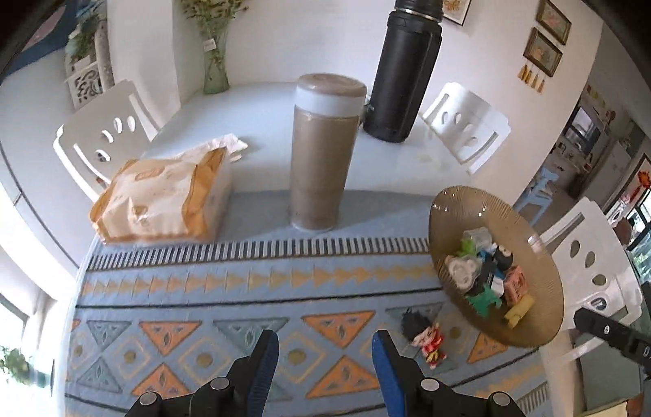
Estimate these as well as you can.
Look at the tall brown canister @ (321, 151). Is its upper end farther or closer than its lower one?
Closer
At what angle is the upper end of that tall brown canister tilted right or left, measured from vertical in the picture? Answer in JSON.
{"direction": "right", "degrees": 7}
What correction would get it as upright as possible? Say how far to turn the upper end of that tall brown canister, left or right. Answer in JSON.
{"turn": "right", "degrees": 1}
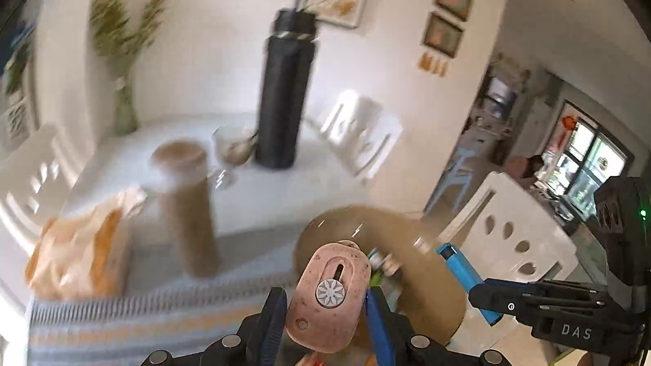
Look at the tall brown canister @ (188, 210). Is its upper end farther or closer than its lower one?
Closer
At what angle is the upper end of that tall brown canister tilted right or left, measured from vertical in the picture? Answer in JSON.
{"direction": "left", "degrees": 12}
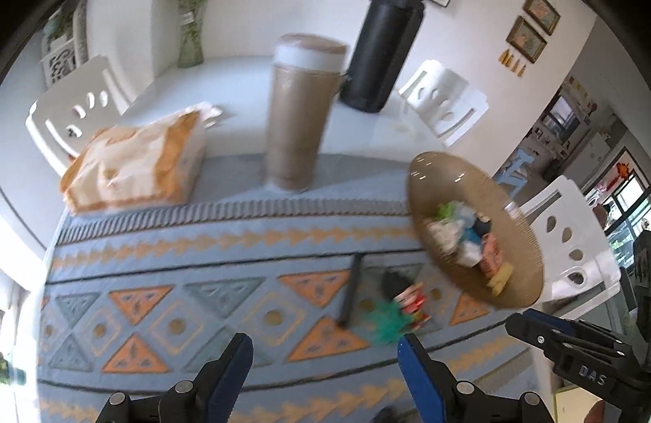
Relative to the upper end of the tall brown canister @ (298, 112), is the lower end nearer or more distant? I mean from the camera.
More distant
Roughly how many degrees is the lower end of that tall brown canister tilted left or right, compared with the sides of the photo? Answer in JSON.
{"direction": "left", "degrees": 10}
